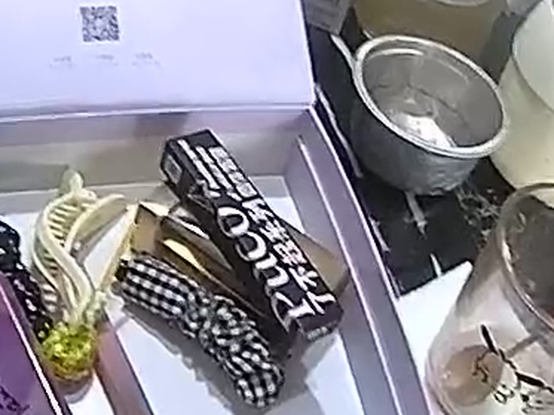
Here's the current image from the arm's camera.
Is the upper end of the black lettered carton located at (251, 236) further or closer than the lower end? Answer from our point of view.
further
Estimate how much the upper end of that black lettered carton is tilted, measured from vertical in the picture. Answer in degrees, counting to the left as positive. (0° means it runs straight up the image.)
39
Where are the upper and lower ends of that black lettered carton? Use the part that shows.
(171, 139) and (328, 336)
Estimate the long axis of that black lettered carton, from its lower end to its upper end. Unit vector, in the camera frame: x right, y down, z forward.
x=-0.58, y=-0.68, z=0.45
